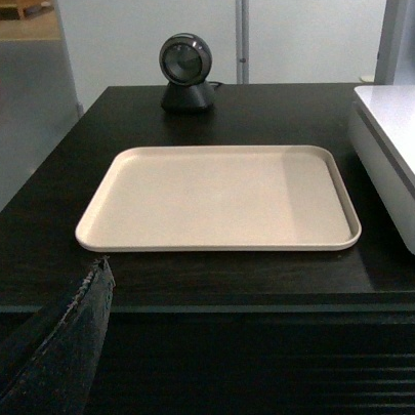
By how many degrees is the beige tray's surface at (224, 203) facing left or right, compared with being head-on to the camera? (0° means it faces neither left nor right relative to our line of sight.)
5° left
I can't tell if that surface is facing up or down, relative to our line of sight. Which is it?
up
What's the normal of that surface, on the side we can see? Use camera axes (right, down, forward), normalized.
(-0.07, -0.81, -0.57)
